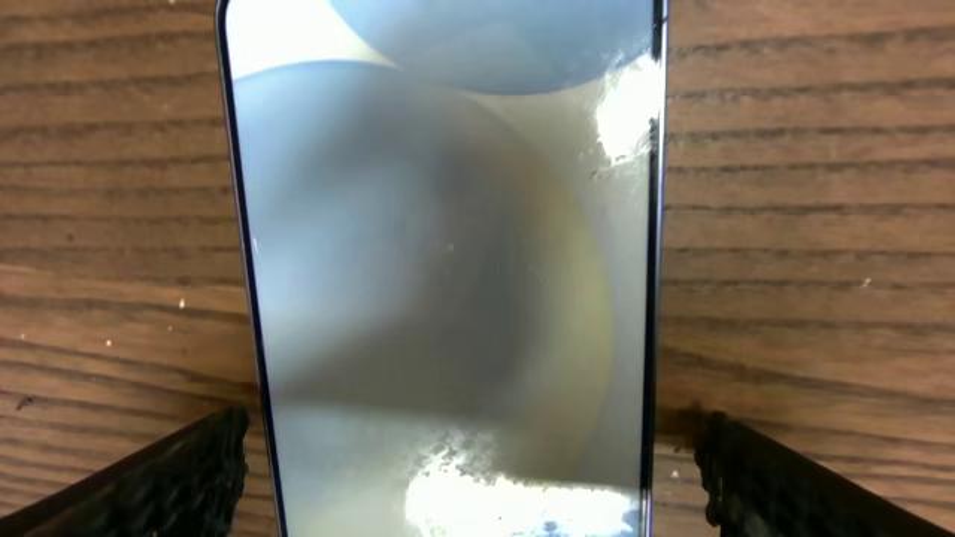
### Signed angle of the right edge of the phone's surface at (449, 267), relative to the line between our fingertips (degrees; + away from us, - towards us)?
-4

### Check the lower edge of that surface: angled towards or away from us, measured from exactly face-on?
Away from us.

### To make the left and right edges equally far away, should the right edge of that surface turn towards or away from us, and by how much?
Turn it away from us by 7 degrees.

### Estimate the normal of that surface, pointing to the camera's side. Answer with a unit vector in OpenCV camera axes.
(-0.07, 0.17, -0.98)

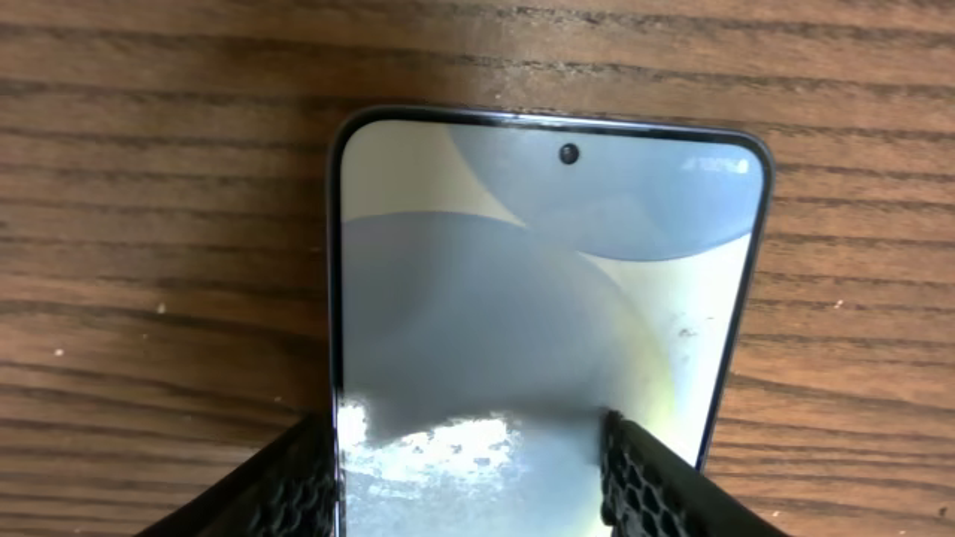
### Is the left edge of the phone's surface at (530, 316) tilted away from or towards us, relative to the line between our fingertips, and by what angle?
Towards us by 7 degrees.

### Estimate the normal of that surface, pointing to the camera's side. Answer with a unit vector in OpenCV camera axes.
(0.12, 0.29, -0.95)

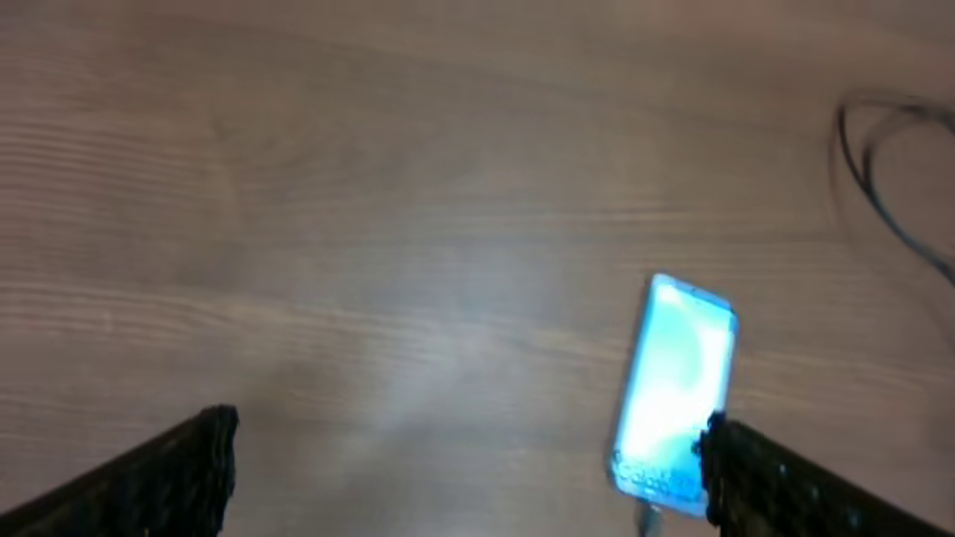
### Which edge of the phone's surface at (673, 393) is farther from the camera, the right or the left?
The right edge.

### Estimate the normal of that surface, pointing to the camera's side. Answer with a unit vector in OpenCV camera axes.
(0.19, -0.26, -0.95)

